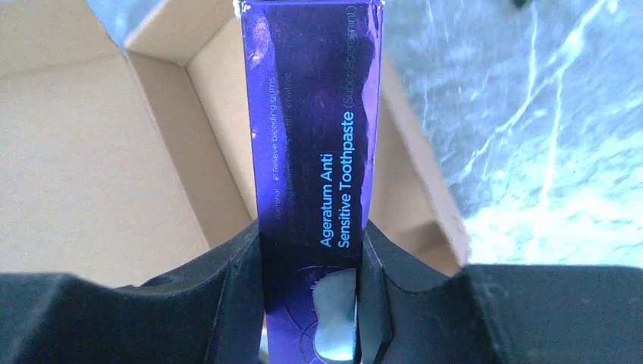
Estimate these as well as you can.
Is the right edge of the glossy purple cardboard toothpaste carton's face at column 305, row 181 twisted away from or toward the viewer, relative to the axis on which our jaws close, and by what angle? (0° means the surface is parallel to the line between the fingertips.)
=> Toward by 4 degrees.
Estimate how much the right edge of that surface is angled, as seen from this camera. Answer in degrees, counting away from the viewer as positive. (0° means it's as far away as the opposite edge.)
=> -8
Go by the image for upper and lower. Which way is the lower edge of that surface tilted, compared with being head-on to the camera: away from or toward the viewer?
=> Away.
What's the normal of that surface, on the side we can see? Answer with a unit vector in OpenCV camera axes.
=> (-0.09, 0.33, -0.94)
